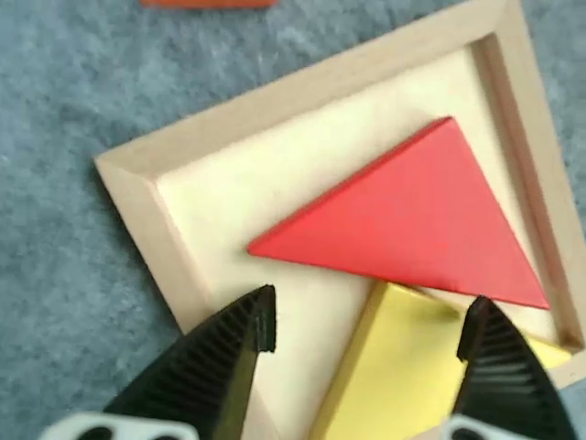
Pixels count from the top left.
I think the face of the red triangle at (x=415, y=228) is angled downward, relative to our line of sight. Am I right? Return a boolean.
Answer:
True
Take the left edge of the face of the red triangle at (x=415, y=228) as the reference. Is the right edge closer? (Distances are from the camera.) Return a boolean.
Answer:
False
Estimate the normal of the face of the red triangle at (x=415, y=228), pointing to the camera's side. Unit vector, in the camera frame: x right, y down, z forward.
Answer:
[0.13, 0.14, -0.98]
